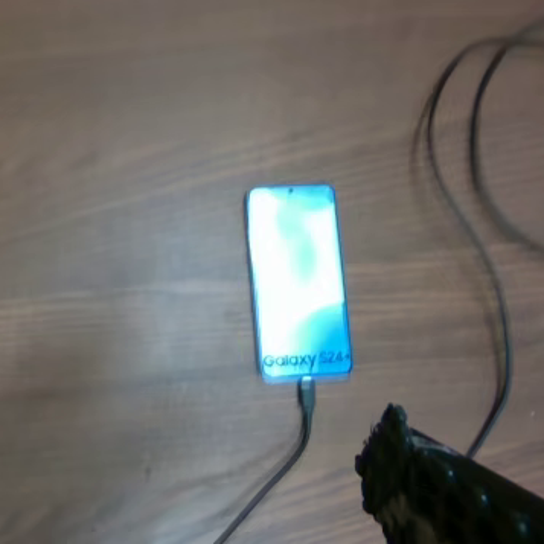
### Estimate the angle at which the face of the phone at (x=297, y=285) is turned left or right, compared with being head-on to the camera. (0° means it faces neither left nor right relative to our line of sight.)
18° right.

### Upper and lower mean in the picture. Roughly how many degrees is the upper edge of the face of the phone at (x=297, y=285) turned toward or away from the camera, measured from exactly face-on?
7° away from the camera.

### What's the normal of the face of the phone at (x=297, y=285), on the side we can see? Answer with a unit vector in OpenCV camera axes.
[0.26, -0.14, -0.96]

